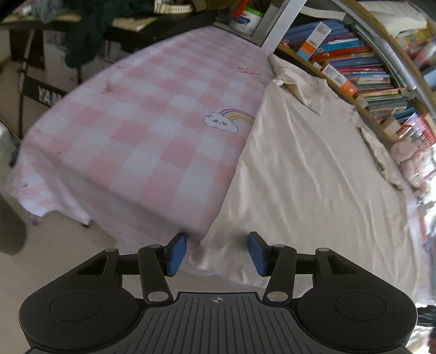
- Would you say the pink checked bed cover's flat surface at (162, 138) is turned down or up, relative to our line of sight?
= Up.
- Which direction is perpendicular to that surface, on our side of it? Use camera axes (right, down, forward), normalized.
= (0.39, -0.53, -0.76)
